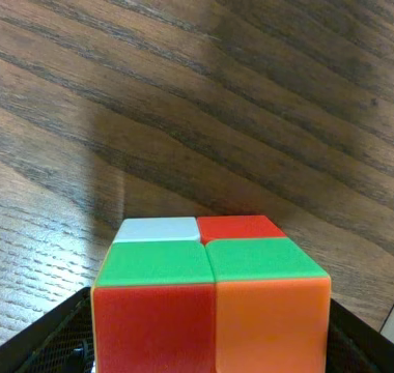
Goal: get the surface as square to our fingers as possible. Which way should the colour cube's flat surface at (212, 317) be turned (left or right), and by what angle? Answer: turn it left by 5 deg
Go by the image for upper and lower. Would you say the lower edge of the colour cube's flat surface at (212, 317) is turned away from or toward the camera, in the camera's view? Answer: away
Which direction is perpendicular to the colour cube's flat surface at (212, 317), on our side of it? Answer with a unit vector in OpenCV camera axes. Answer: x=0.08, y=0.13, z=-0.99
